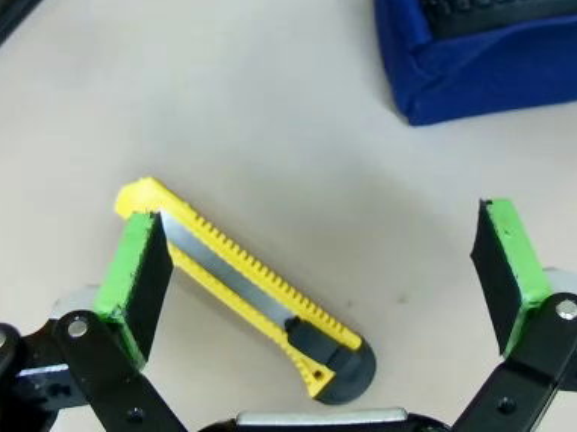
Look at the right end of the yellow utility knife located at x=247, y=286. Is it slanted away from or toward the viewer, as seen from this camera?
away
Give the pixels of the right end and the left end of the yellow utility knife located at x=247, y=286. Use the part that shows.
x=368, y=385 and x=132, y=179
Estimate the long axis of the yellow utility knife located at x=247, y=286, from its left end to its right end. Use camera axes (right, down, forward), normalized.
[0.73, 0.67, 0.16]
